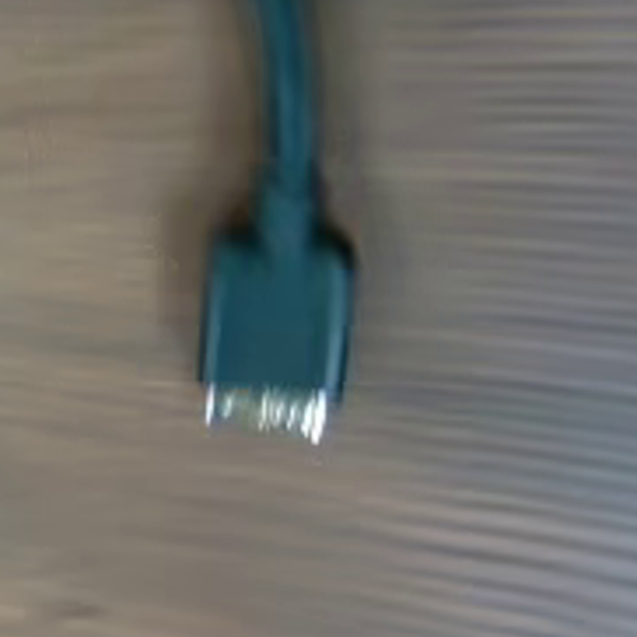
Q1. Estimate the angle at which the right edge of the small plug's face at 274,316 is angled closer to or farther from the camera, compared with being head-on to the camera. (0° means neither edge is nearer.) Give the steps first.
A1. Normal (right, down, forward): (0.04, 0.44, -0.90)
Result: 1 degree farther.

